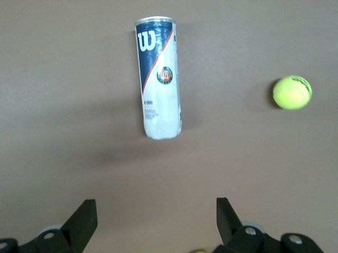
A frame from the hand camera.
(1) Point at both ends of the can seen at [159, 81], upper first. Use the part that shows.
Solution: [153, 16] and [164, 139]
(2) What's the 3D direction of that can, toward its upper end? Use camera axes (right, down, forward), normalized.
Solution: [-0.07, -0.97, -0.23]
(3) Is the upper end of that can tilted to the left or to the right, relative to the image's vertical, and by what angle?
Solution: 5 degrees to the left
